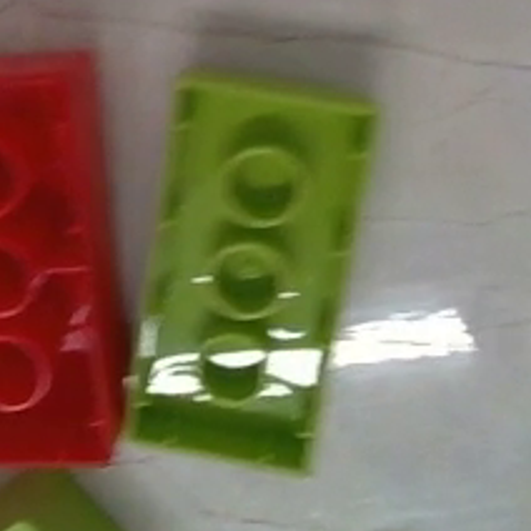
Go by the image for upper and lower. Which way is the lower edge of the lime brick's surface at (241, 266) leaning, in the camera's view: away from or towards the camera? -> away
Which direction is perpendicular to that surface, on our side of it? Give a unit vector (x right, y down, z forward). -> x=-0.04, y=0.37, z=-0.93
